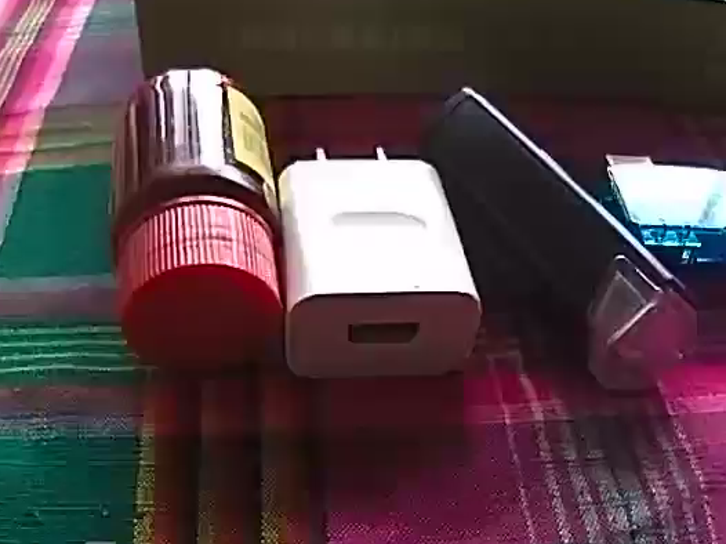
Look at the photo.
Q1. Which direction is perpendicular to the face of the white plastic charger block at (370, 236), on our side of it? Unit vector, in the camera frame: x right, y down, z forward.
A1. [0.06, -0.74, -0.67]

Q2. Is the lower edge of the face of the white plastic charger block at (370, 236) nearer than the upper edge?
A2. yep

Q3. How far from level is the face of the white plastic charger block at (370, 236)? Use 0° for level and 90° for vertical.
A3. 2°

